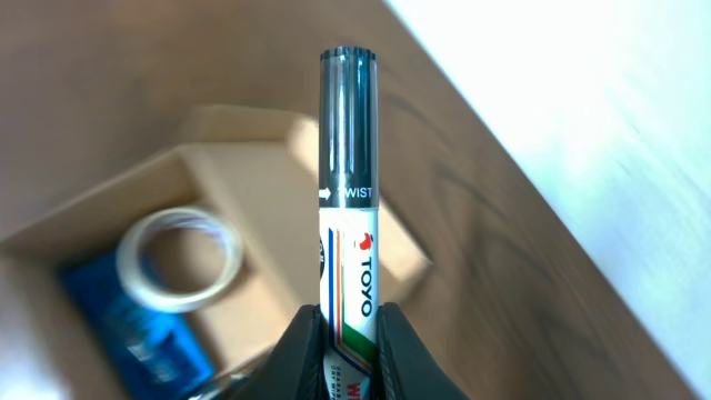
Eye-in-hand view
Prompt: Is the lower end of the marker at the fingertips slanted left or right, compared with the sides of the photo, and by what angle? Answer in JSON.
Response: {"direction": "right", "degrees": 1}

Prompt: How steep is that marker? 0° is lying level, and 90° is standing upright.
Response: 18°

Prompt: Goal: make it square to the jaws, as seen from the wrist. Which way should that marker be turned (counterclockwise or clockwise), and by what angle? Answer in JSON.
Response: {"turn": "clockwise", "degrees": 1}

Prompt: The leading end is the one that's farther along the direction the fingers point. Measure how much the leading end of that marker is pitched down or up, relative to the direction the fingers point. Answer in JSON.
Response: {"direction": "up", "degrees": 63}

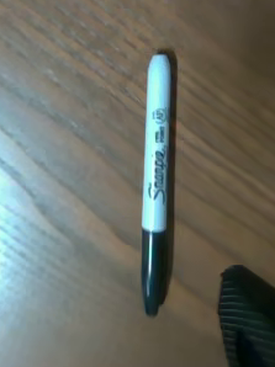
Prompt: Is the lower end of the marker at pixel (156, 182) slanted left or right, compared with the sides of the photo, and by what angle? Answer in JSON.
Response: {"direction": "left", "degrees": 1}

